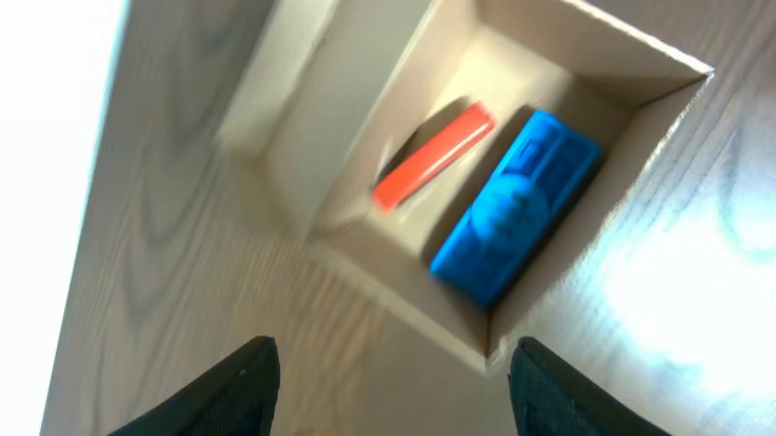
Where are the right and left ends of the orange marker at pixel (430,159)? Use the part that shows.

(487,112) and (377,203)

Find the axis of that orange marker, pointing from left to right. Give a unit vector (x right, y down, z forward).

x=0.76, y=-0.61, z=-0.21

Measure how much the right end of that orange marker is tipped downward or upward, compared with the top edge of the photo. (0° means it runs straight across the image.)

up by 39 degrees

